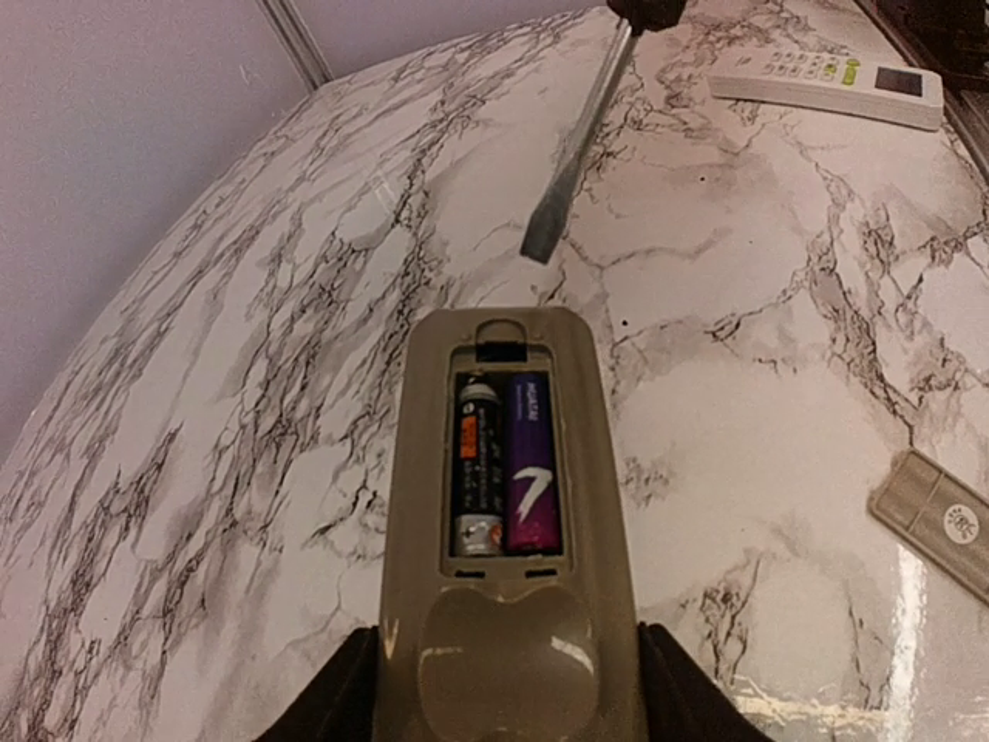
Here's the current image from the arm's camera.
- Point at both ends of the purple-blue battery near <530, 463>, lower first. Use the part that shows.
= <533, 553> and <527, 373>
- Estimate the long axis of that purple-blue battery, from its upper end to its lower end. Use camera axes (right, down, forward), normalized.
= [-0.01, 0.76, -0.65]
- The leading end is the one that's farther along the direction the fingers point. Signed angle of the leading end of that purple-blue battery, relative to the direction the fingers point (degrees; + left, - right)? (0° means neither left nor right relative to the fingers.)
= -1
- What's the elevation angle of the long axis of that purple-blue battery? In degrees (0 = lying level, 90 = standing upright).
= 1°.
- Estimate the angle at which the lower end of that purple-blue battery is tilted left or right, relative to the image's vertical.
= Right by 2°.
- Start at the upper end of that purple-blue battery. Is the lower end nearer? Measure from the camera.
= Yes.
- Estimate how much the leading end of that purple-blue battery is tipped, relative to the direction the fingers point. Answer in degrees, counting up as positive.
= 27
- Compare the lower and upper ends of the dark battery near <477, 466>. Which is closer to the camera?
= The lower end.
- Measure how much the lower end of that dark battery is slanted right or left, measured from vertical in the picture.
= 0°.
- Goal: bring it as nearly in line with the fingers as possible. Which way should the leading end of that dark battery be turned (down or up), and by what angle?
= Turn it down by 27°.
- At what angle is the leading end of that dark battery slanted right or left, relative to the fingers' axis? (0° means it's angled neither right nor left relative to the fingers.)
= Left by 2°.
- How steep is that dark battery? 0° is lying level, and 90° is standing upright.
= 0°.
